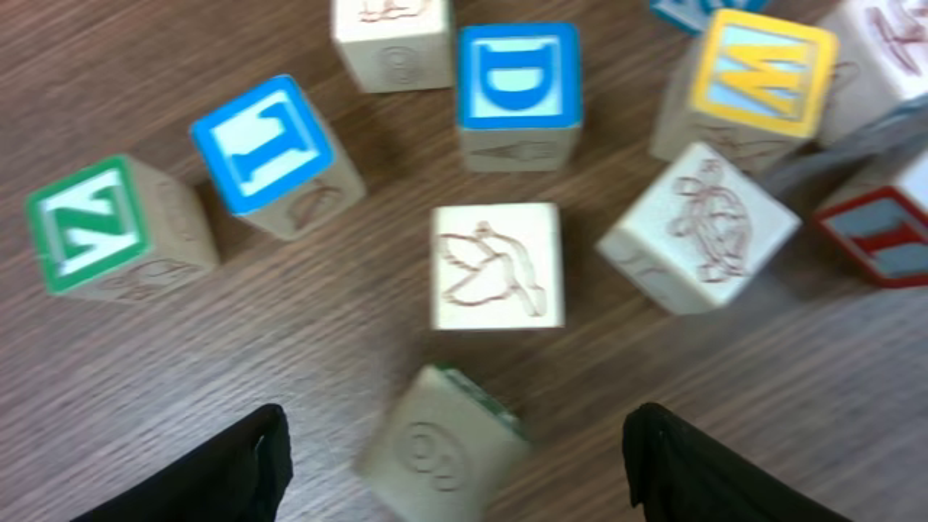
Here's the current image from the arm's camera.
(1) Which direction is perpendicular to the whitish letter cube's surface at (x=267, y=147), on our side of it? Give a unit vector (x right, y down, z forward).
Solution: x=-0.10, y=-0.15, z=-0.98
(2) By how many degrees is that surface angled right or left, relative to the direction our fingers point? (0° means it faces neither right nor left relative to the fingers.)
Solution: left by 7°
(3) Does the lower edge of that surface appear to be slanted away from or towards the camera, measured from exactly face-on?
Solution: towards the camera
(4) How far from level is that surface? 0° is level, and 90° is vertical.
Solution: 2°
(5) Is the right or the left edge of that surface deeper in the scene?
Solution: the left edge
